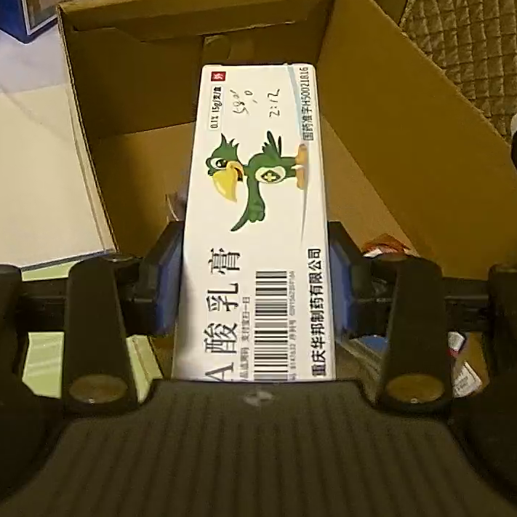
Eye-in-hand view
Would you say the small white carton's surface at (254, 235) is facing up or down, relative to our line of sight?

up

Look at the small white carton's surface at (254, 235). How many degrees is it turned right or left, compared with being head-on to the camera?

left by 1°

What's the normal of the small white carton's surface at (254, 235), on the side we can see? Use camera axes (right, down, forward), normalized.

(-0.01, -0.43, -0.90)

